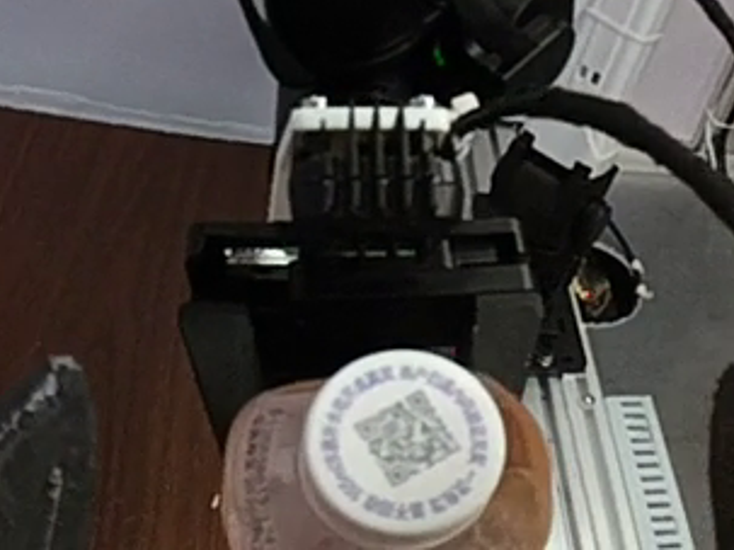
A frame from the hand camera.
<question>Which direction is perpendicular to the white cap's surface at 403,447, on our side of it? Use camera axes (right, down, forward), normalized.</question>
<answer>(0.07, -0.36, -0.93)</answer>
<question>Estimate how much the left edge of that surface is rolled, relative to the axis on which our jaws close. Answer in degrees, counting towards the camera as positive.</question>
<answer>6</answer>
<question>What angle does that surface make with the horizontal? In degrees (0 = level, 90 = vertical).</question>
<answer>21 degrees</answer>
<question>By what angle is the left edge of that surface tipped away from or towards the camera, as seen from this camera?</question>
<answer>towards by 6 degrees</answer>
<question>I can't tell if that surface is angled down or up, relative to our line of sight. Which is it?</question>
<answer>up</answer>
